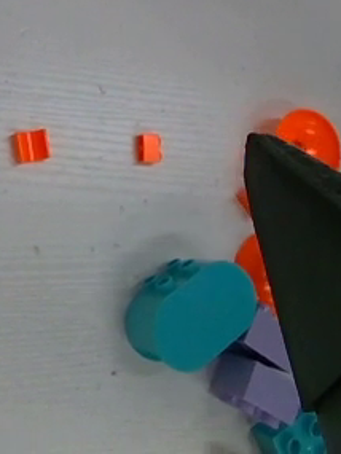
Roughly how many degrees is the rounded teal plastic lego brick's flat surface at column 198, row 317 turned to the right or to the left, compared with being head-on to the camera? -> Right by 29 degrees.
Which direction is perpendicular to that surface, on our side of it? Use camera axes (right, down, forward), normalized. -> x=0.45, y=-0.04, z=-0.89
